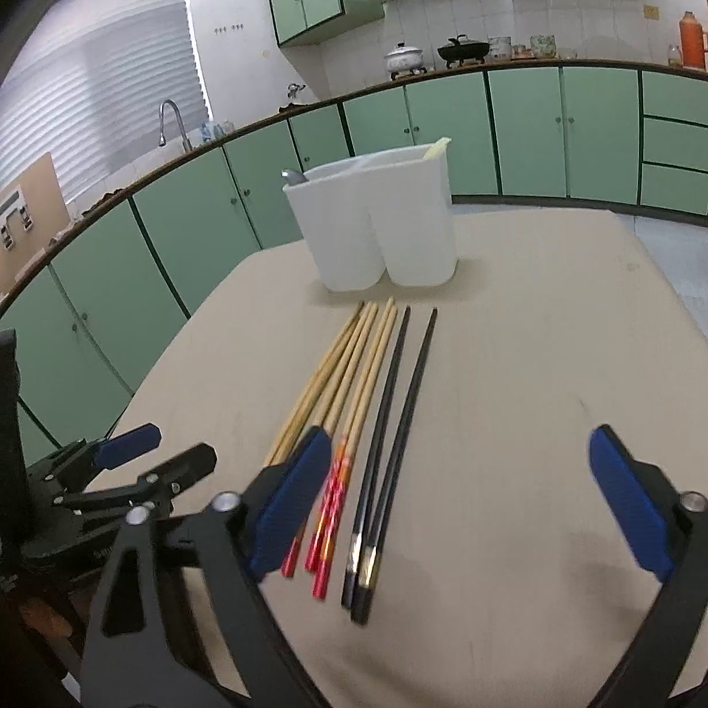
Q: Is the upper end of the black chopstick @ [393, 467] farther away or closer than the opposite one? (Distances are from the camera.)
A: Farther away.
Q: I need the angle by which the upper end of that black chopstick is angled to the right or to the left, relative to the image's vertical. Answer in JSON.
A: {"direction": "right", "degrees": 14}
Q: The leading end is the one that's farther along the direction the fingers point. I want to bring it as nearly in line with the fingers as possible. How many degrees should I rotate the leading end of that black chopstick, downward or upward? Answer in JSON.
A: {"turn": "down", "degrees": 28}
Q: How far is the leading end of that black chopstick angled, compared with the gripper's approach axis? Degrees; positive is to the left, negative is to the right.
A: -8
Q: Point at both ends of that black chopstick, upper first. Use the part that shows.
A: [435, 308] and [357, 624]
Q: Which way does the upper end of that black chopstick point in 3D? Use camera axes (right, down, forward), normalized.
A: (0.33, -0.71, 0.63)
